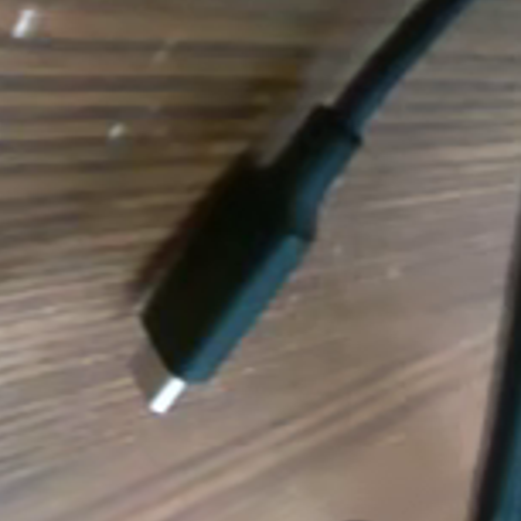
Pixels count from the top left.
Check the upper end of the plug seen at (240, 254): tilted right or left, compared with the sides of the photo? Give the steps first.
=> Ends: upper (338, 113); lower (138, 401)
Result: right
